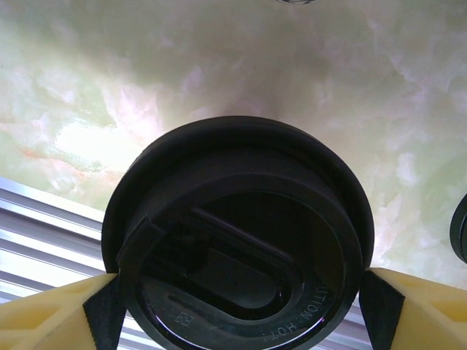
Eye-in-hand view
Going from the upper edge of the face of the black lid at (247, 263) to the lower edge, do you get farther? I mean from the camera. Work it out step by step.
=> Normal (right, down, forward): (0.07, 0.35, -0.94)
Result: Yes.
